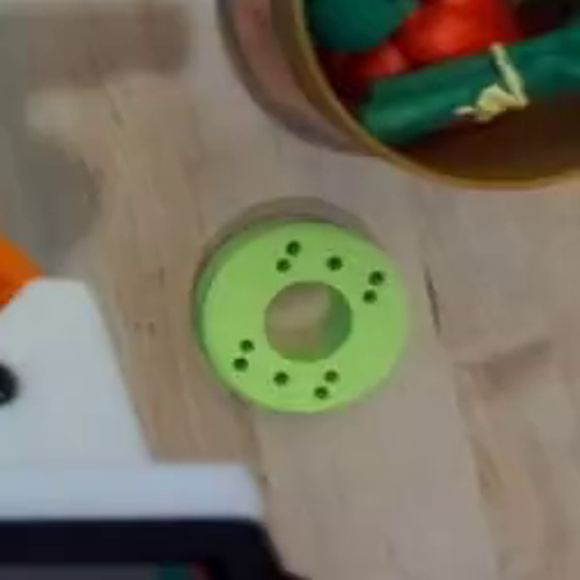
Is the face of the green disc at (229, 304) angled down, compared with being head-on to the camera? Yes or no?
Yes.
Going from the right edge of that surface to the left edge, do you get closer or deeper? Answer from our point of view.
Closer.
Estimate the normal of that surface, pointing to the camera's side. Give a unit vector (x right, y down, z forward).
[0.36, 0.28, -0.89]
